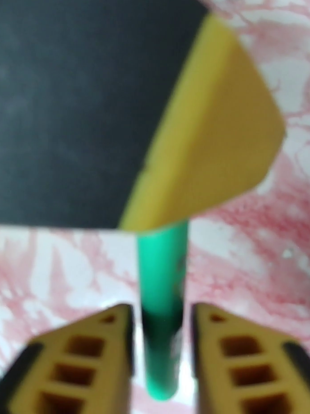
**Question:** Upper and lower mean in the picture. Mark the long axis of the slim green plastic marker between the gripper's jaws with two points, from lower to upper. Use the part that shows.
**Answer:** (162, 400) and (162, 220)

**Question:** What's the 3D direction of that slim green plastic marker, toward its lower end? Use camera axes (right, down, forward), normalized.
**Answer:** x=0.00, y=0.93, z=0.37

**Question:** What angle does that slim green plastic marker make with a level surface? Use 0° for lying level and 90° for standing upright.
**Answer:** 31°.

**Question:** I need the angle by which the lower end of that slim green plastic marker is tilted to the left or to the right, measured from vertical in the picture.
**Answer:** 0°.

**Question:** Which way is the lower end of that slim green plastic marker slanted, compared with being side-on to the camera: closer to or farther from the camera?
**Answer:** Farther from the camera.

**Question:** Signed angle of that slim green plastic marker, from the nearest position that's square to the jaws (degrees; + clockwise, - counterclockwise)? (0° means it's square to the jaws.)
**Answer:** 1

